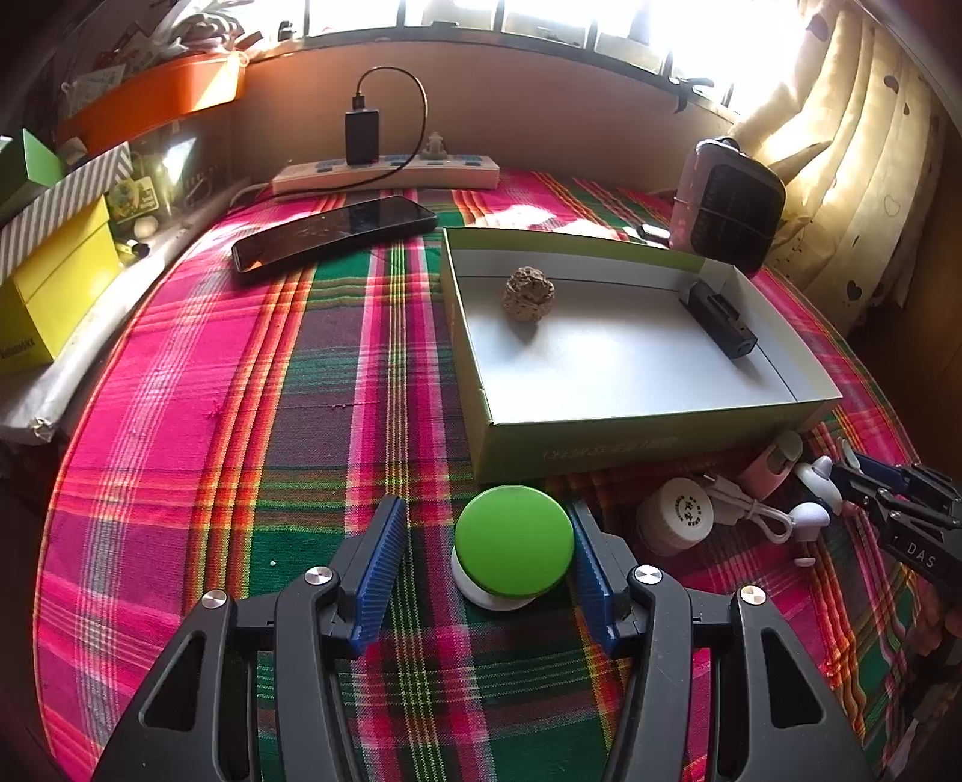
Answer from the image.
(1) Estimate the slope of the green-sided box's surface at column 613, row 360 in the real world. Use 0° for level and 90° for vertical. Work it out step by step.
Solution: Normal (right, down, forward): x=0.11, y=-0.65, z=-0.75
Up: x=0.11, y=-0.66, z=-0.74
Result: 1°
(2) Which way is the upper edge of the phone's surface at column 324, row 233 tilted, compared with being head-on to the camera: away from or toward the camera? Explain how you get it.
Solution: Normal (right, down, forward): x=0.11, y=-0.67, z=-0.74
Result: away from the camera
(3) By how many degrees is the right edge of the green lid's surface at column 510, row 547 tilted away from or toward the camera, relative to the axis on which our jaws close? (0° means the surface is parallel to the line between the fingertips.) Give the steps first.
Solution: Normal (right, down, forward): x=0.08, y=-0.65, z=-0.76
Line between the fingertips: x=1.00, y=0.01, z=0.01
Result: 4° away from the camera
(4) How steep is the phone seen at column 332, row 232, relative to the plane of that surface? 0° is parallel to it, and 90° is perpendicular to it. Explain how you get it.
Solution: Ends: right column 435, row 208; left column 233, row 268
Axis, left to right (right, down, forward): x=0.78, y=-0.40, z=0.48
Other normal: x=0.08, y=-0.65, z=-0.76
Result: 2°
